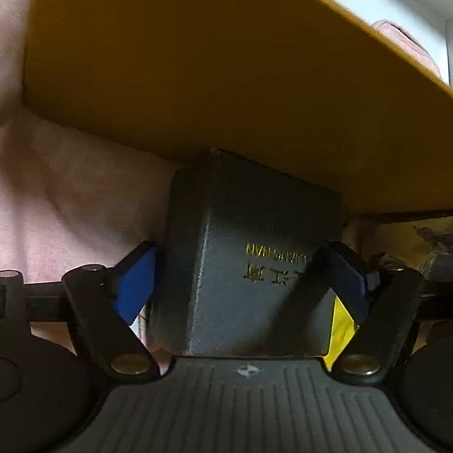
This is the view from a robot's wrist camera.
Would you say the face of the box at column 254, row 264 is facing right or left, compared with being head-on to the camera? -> right
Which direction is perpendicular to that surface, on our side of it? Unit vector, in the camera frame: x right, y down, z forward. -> (0.48, 0.00, -0.87)
